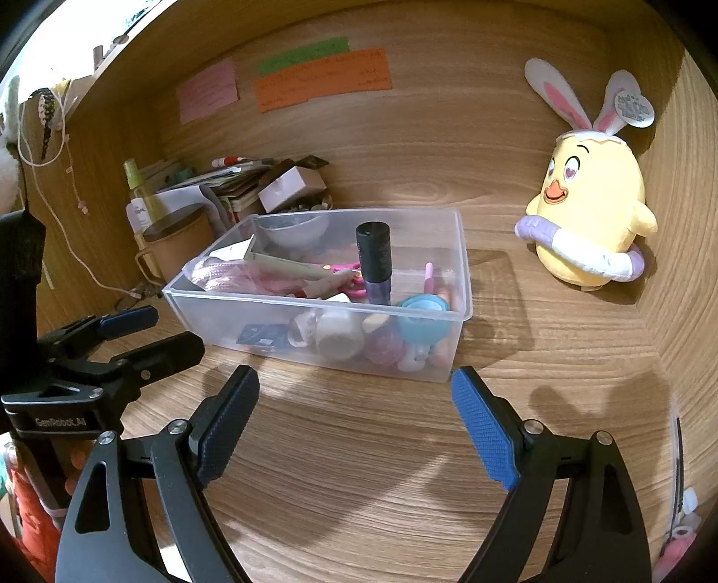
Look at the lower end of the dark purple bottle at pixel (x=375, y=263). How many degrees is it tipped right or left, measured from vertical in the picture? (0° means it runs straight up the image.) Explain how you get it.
Ends: lower (x=380, y=306); upper (x=371, y=221)
Result: 6° right
